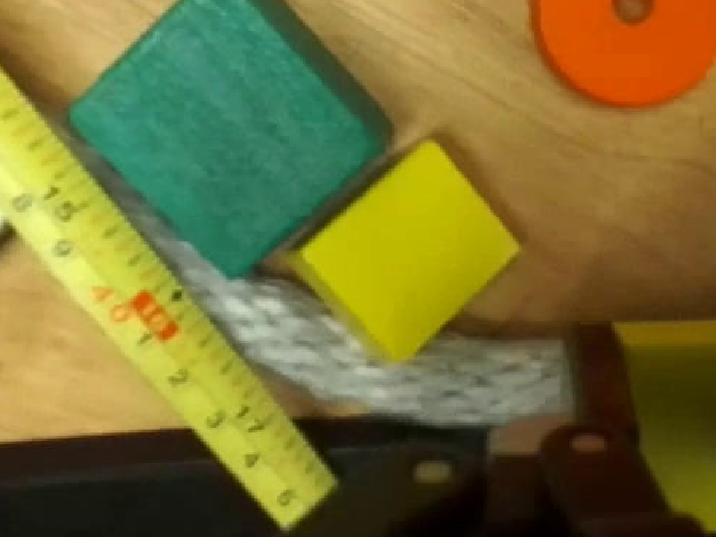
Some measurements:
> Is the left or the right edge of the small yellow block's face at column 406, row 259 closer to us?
Left
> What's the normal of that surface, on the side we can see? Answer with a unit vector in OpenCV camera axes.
[0.26, 0.09, -0.96]
